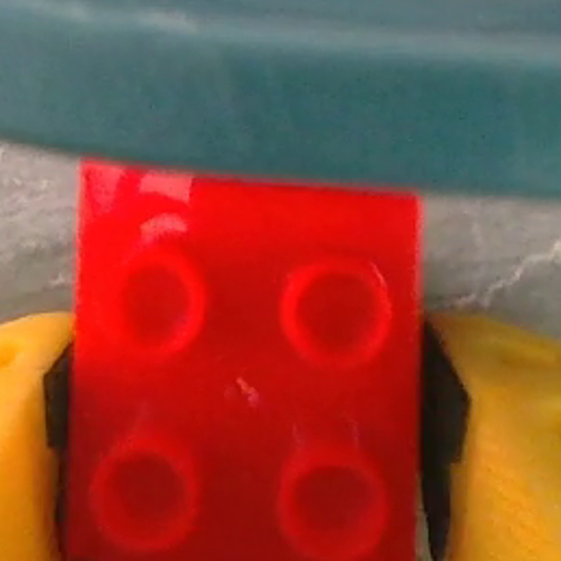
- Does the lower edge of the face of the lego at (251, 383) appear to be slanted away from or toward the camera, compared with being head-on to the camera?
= Away.
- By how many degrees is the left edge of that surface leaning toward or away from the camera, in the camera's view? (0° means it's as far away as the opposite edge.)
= 1 deg toward.
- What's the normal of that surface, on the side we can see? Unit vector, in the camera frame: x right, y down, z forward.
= x=0.06, y=0.22, z=-0.97
